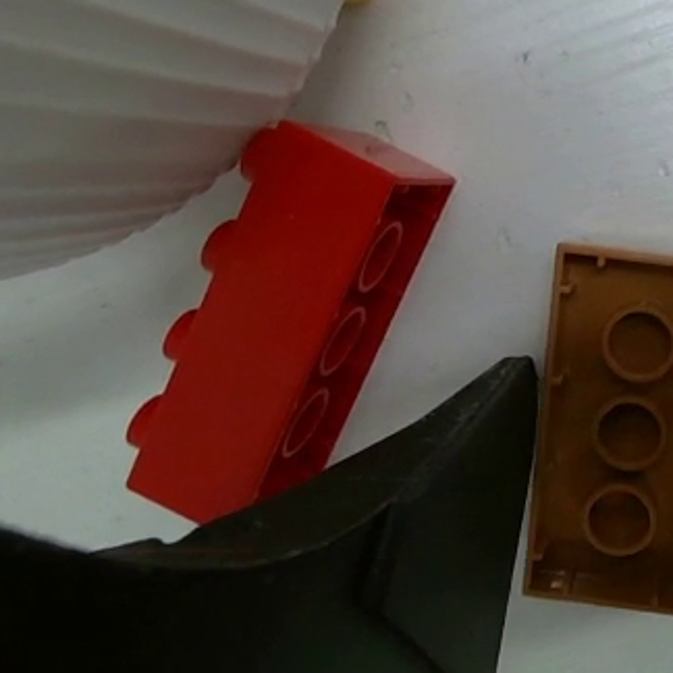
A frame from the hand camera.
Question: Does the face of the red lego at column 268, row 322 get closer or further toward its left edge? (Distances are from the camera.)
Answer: further

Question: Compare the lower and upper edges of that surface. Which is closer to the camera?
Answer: upper

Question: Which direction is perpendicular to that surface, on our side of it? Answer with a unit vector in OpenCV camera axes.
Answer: (-0.36, 0.19, -0.91)

